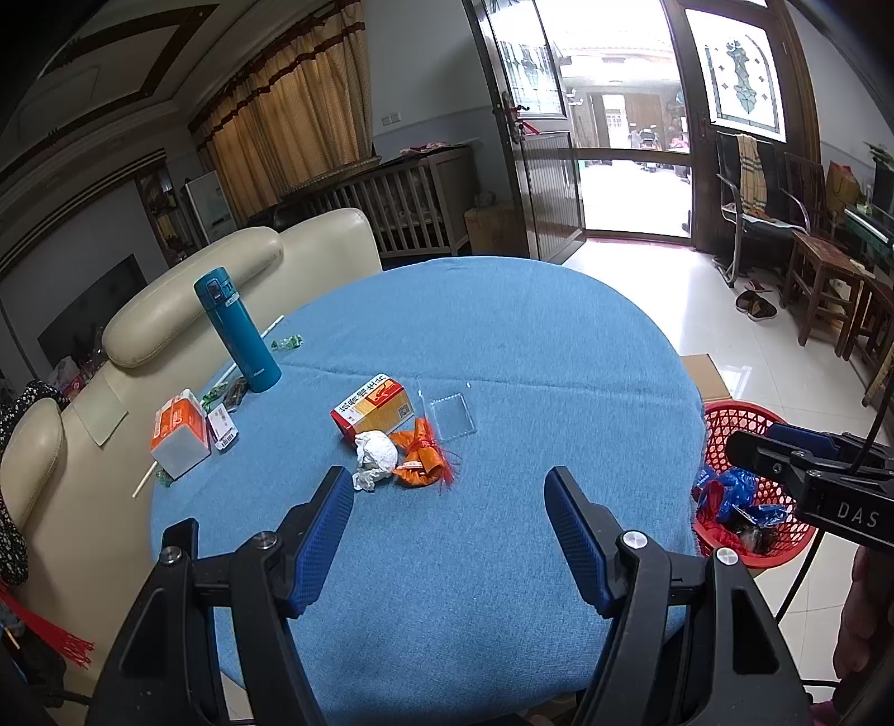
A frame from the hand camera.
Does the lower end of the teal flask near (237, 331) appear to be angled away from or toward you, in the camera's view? away from me
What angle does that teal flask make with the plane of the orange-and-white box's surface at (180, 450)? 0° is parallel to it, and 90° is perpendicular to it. 2 degrees
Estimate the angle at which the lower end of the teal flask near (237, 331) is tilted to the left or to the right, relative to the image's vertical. to the right by 28 degrees
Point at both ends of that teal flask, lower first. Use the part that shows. (270, 388) and (208, 272)
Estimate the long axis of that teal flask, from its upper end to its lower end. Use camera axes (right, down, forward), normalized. (0.20, 0.80, 0.57)
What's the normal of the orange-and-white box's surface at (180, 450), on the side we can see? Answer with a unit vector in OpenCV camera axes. (0.58, 0.34, -0.74)
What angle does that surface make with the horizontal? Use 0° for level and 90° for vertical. 88 degrees
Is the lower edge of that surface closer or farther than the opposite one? farther
